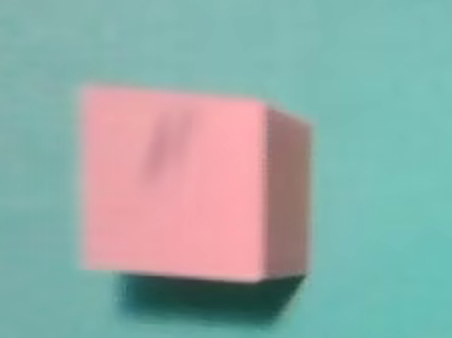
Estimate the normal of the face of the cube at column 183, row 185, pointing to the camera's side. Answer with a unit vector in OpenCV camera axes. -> [-0.33, 0.04, -0.94]
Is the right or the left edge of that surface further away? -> Left.
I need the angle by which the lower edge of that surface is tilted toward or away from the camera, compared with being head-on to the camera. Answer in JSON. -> {"direction": "away", "degrees": 3}
